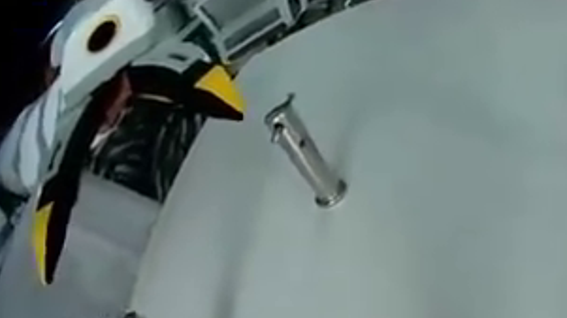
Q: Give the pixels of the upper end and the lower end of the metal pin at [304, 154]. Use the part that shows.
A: [272, 108] and [338, 201]
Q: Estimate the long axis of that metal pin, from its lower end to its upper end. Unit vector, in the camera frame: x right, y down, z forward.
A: (-0.55, -0.66, -0.51)
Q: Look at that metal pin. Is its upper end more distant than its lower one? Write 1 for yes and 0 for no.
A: 0
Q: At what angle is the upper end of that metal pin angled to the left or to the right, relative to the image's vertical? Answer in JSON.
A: {"direction": "left", "degrees": 35}
